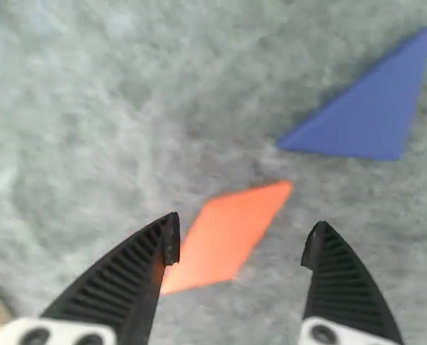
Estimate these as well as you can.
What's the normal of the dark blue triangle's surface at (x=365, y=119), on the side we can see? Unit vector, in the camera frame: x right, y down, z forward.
(-0.03, 0.23, -0.97)
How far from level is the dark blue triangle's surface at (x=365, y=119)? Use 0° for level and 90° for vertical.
0 degrees.
